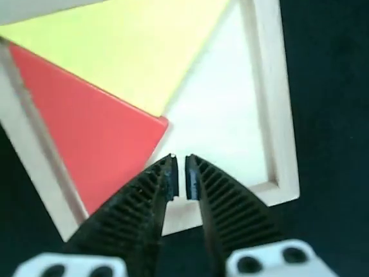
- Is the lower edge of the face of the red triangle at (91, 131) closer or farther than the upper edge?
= Farther
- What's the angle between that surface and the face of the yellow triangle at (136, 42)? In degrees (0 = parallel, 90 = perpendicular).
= 2 degrees
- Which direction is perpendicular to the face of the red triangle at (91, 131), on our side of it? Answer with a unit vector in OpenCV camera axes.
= (0.07, 0.41, -0.91)
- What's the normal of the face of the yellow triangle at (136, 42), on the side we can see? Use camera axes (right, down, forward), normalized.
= (0.09, 0.38, -0.92)
